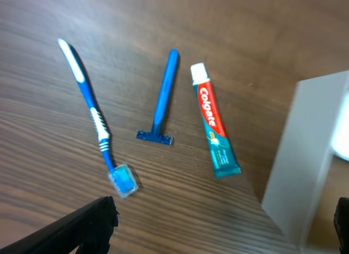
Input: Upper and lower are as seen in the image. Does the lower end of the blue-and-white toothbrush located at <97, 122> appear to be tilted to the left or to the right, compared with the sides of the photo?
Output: right
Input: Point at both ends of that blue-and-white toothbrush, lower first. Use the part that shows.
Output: <125, 196> and <66, 37>
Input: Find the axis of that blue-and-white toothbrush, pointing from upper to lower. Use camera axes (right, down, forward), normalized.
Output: x=0.31, y=0.95, z=0.05
